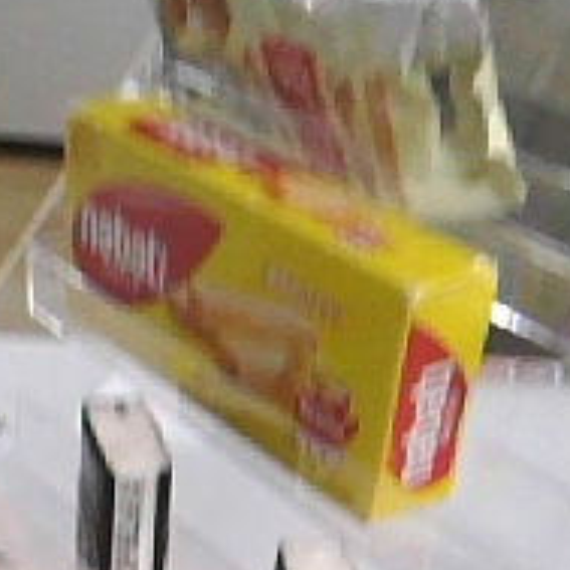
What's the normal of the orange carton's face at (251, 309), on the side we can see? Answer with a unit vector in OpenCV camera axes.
x=-0.76, y=0.20, z=-0.62
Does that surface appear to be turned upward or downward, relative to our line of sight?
Down.
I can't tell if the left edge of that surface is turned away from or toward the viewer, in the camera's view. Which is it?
Away.
